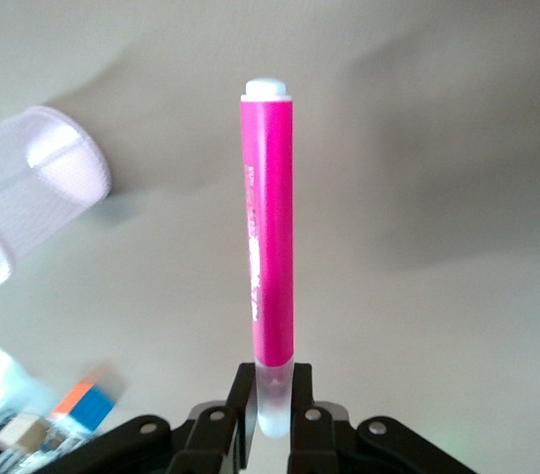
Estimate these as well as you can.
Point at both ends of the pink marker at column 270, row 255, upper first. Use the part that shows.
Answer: column 264, row 79 and column 277, row 437
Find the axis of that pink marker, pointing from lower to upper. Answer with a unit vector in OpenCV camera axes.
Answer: [-0.03, -0.90, -0.43]
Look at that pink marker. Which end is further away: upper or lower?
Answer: Lower
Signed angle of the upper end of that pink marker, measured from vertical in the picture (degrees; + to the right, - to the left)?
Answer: -2
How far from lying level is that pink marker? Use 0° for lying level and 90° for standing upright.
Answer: 14 degrees
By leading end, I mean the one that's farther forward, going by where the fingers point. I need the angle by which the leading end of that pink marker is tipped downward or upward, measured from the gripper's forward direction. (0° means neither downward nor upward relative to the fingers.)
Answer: Down by 69 degrees
